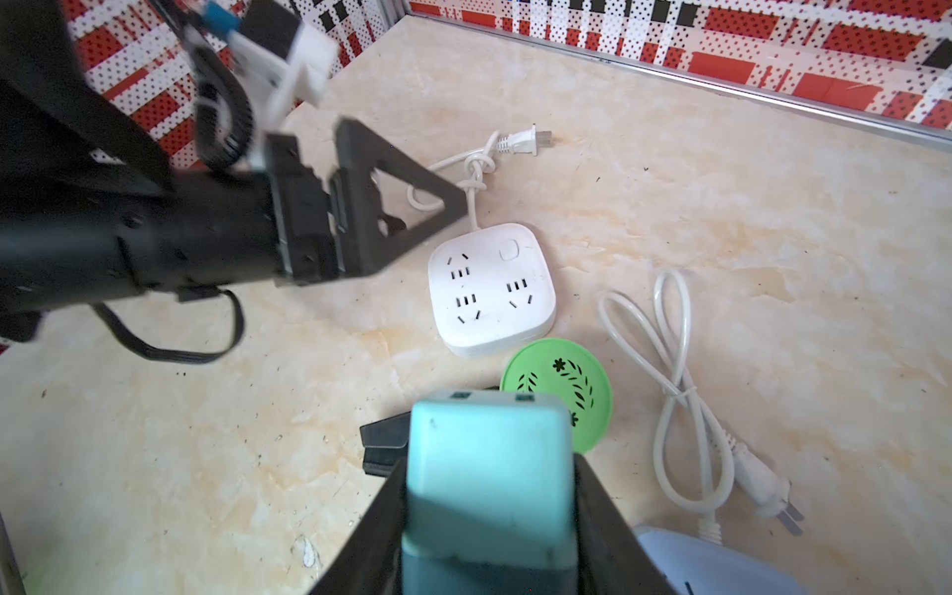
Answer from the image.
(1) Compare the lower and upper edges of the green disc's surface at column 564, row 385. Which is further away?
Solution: upper
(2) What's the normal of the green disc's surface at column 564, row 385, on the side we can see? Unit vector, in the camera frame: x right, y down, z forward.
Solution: [-0.19, -0.41, -0.89]
